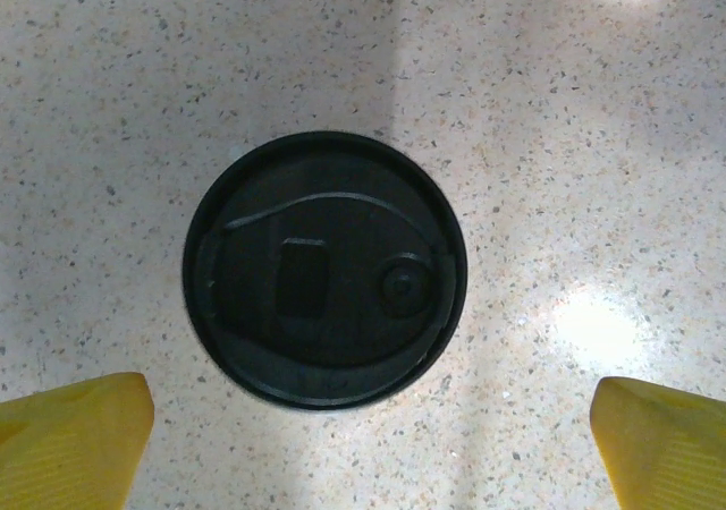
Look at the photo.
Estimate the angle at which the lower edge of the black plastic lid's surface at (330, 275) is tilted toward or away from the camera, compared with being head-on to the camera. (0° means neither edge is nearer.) 8° away from the camera
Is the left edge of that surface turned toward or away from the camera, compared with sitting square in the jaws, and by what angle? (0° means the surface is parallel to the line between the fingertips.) 8° toward the camera
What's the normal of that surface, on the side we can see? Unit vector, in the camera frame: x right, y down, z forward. x=0.12, y=0.09, z=-0.99
